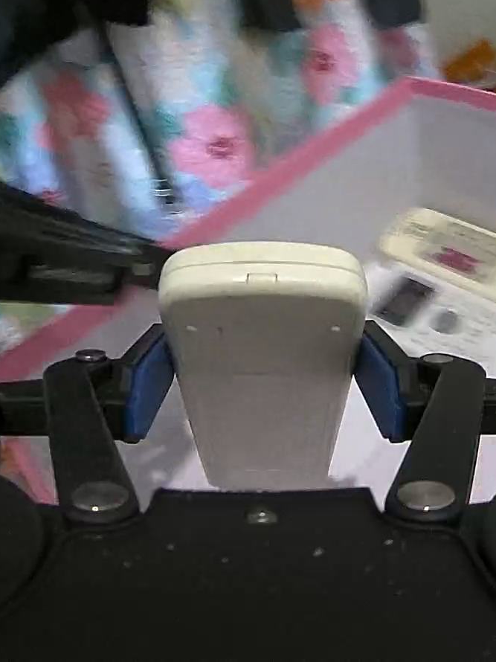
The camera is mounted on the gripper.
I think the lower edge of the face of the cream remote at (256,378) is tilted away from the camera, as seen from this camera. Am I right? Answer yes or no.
Yes.
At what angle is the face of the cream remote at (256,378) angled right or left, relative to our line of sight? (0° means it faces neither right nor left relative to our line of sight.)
Left by 3 deg.
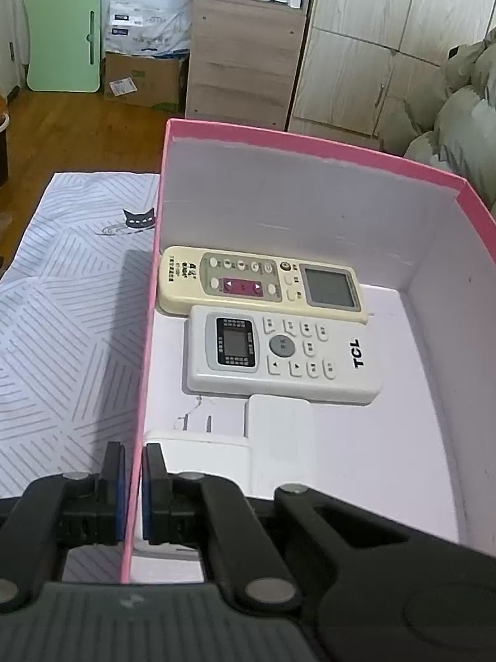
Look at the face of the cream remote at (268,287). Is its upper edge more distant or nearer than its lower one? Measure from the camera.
More distant.
